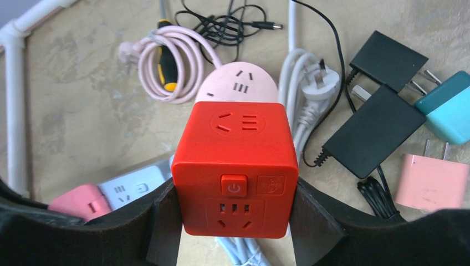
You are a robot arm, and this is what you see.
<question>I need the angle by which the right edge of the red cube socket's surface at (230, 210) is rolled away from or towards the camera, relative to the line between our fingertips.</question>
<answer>2 degrees towards</answer>
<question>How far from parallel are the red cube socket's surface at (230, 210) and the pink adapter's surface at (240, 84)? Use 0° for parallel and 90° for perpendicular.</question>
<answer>40 degrees</answer>
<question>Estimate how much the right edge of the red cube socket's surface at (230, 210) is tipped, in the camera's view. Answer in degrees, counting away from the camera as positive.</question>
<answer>-5</answer>
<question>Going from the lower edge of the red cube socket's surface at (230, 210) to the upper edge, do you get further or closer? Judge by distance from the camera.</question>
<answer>closer</answer>
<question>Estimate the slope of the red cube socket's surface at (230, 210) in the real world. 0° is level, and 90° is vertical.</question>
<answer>44 degrees</answer>
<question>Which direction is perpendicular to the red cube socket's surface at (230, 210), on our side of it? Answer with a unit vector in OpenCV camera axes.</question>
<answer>(-0.05, 0.55, -0.84)</answer>
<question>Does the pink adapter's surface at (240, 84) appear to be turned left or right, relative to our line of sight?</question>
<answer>left</answer>
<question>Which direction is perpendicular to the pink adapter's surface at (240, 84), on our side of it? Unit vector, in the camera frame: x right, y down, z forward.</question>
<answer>(-0.41, -0.03, -0.91)</answer>
